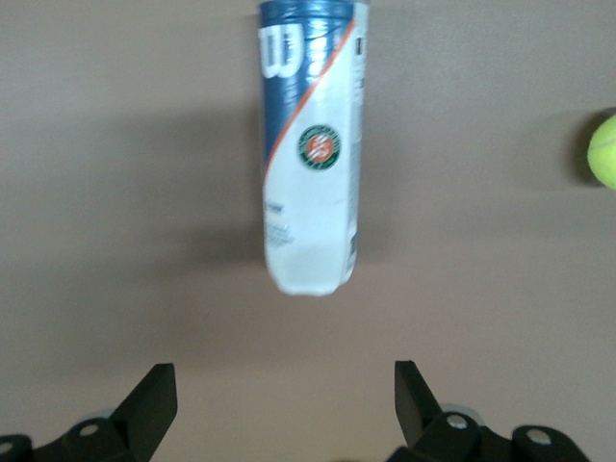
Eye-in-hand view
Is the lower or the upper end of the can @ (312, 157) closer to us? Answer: The upper end.
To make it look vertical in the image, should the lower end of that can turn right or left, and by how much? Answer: 0 degrees.
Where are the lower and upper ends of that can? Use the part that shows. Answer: (312, 294) and (311, 0)
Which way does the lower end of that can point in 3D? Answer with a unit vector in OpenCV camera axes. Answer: [0.00, 0.94, 0.33]
